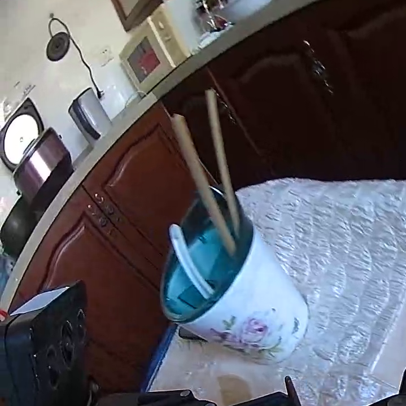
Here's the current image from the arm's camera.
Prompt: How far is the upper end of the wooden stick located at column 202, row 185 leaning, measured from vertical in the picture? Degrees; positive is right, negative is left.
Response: -23

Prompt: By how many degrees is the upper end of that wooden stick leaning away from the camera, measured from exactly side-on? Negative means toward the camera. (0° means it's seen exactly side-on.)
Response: -33

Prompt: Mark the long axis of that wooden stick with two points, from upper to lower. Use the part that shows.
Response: column 176, row 113 and column 235, row 254

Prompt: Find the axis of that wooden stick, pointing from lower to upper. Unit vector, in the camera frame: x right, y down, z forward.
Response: (-0.39, -0.73, -0.56)

